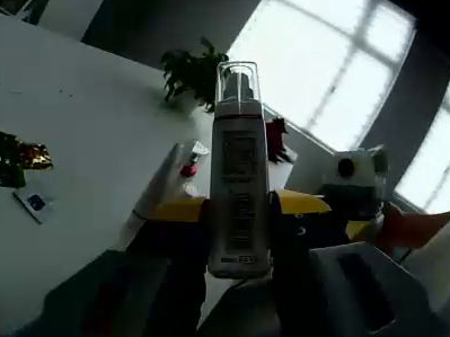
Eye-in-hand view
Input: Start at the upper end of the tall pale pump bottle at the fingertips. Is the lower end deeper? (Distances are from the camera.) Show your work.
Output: Ends: lower column 240, row 279; upper column 237, row 61
Axis, upper to lower (right, down, forward): x=0.00, y=0.98, z=-0.21
Result: no
